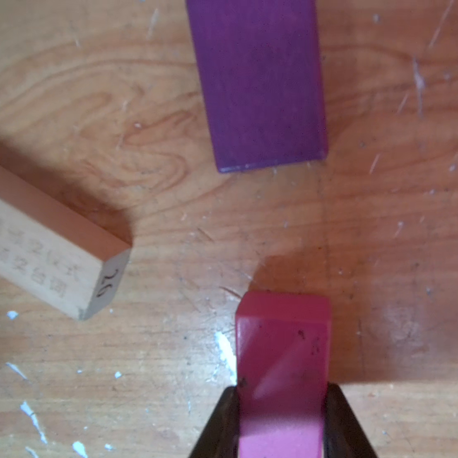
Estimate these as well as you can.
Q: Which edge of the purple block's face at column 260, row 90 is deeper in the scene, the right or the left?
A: The left edge
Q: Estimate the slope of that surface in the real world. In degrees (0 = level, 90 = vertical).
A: 2°
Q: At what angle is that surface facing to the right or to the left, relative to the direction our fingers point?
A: To the left by 8°
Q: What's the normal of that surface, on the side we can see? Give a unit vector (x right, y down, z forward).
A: (-0.32, 0.22, -0.92)
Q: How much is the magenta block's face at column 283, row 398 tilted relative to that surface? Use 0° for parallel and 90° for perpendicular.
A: 1°
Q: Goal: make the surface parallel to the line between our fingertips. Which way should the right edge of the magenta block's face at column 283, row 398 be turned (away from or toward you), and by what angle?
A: Turn it away from me by 7°
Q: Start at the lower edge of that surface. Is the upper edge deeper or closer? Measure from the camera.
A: Closer
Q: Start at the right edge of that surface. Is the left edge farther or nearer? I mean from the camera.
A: Farther
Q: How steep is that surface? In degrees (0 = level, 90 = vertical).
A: 3°
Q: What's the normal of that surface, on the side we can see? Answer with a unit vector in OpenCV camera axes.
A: (-0.31, 0.20, -0.93)
